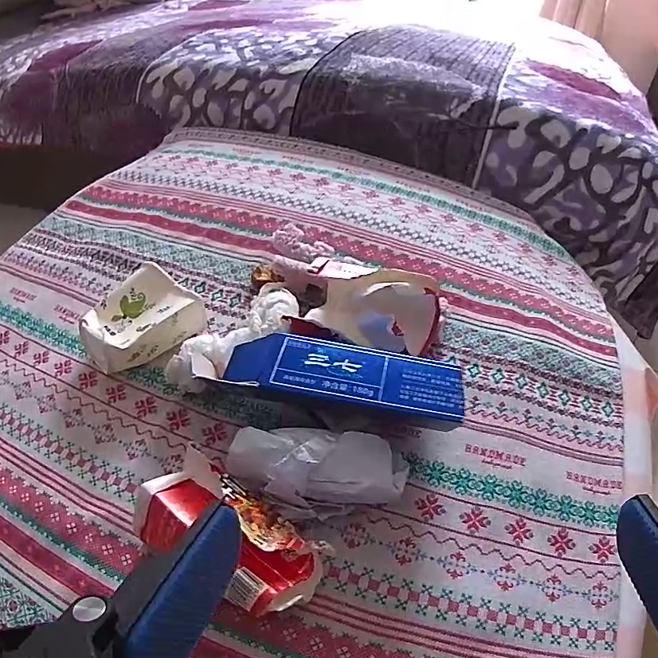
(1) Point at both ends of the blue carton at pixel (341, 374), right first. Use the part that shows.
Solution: (468, 394) and (215, 354)
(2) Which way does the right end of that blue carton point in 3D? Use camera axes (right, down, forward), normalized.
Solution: (0.98, 0.15, -0.15)
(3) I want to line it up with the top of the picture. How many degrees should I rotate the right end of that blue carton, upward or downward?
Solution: turn it up by 9°
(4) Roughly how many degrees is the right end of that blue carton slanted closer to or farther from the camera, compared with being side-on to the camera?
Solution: closer by 7°
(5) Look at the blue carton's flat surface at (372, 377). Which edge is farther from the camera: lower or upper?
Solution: upper
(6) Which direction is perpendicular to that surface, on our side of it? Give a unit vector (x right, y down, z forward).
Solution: (0.02, -0.68, -0.73)
